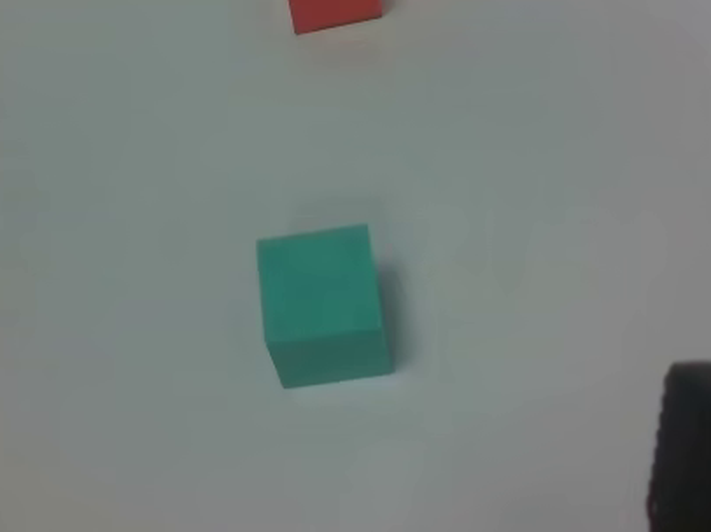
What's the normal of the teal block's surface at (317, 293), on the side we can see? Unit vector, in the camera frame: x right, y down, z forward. x=-0.10, y=-0.52, z=-0.85
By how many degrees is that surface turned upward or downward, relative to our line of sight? Up by 30 degrees.
